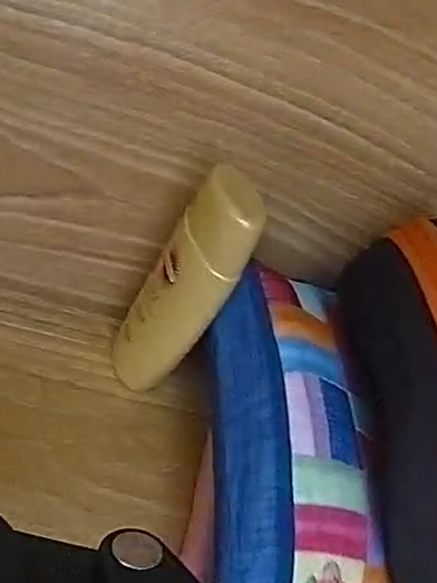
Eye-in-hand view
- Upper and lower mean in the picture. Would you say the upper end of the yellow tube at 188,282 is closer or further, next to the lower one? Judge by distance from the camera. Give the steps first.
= Ends: upper 245,175; lower 123,386
Axis, lower to upper (right, down, forward): [0.47, -0.71, -0.52]
Result: closer
